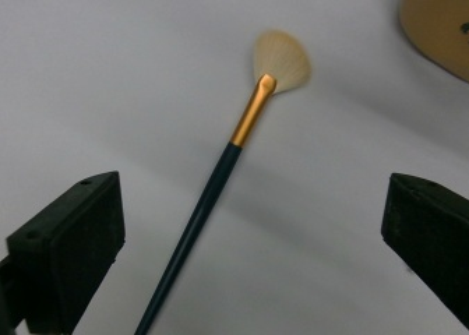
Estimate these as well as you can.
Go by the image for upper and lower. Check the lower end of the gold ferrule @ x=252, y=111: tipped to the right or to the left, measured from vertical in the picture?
Left

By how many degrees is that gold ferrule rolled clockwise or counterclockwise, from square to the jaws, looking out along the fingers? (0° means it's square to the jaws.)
28 degrees CW

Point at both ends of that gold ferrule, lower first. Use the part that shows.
x=235, y=145 and x=270, y=76

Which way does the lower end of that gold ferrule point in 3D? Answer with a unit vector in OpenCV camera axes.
[-0.46, 0.89, 0.03]

